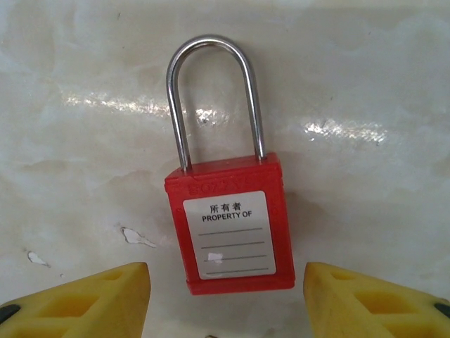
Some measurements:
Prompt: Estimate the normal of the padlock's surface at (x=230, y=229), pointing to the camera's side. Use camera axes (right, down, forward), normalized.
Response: [-0.13, 0.23, -0.96]

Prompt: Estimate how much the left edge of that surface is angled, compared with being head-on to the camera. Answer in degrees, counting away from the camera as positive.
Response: 7

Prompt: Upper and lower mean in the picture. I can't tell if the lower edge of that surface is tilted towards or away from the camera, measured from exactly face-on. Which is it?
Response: away

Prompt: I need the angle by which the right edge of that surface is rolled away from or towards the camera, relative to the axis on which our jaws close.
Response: towards by 8 degrees

